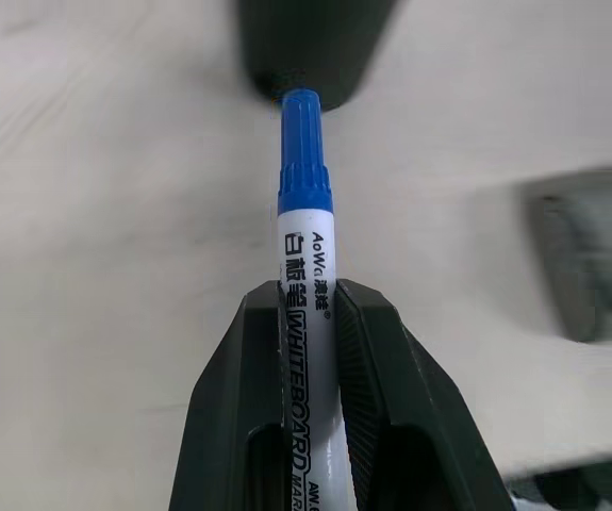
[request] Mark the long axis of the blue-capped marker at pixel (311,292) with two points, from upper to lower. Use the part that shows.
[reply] (300,89) and (321,510)
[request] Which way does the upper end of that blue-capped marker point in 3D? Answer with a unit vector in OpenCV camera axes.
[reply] (-0.04, -0.93, 0.35)
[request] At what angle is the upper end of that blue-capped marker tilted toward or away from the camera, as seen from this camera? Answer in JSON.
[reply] {"direction": "away", "degrees": 20}
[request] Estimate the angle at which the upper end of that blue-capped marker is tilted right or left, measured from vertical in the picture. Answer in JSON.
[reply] {"direction": "left", "degrees": 3}
